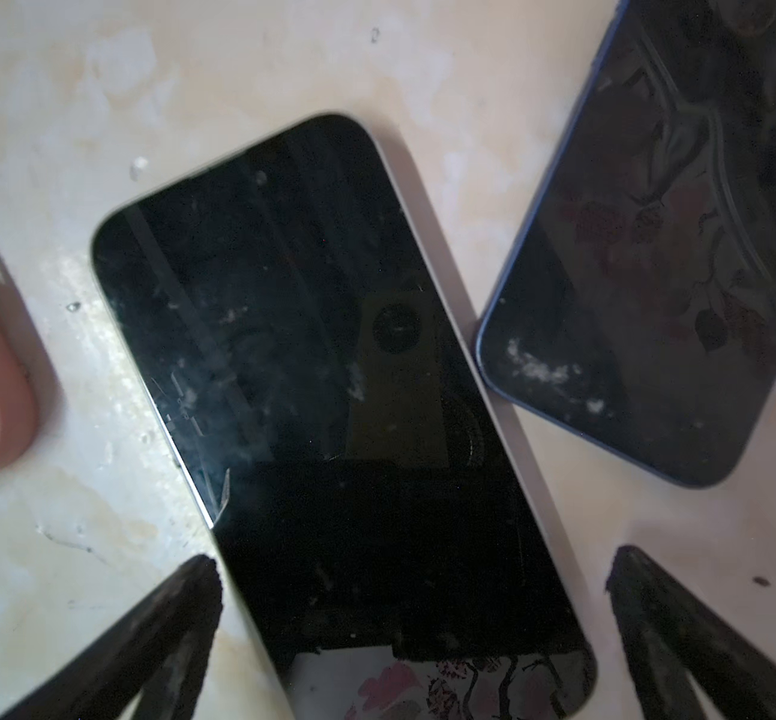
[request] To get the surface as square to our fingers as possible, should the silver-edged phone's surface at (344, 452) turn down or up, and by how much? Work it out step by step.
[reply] Normal (right, down, forward): (-0.01, 0.04, -1.00)
Fingers: (0.04, -0.49, 0.87)
Result: Turn it down by 27°.
